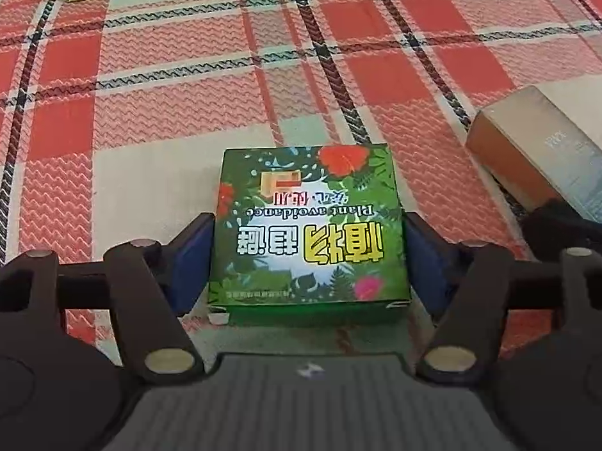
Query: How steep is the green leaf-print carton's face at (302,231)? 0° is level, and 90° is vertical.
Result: 4°
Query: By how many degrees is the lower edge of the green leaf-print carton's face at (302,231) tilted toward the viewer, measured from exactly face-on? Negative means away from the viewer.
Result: 26
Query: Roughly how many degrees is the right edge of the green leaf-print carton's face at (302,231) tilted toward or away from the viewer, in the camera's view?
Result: 2° toward
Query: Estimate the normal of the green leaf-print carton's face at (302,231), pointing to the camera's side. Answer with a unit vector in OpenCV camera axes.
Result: [-0.03, -0.46, -0.89]
